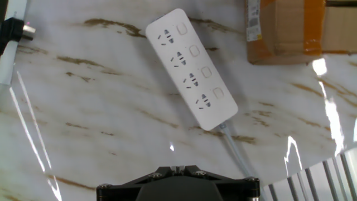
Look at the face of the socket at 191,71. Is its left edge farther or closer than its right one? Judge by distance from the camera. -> Closer.
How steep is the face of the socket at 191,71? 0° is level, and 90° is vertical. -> 0°.
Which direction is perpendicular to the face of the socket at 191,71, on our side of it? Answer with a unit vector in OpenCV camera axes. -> (0.10, 0.06, -0.99)
